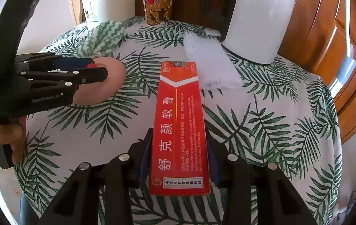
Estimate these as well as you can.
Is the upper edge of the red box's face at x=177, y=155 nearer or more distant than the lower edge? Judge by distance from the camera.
more distant
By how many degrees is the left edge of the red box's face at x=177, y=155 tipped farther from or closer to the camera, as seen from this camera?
closer by 2 degrees
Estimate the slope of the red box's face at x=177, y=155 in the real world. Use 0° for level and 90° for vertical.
2 degrees
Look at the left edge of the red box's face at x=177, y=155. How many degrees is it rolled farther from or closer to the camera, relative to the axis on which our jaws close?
closer by 1 degree
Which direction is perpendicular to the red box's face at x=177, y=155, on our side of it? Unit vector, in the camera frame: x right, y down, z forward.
x=0.04, y=-0.57, z=-0.82
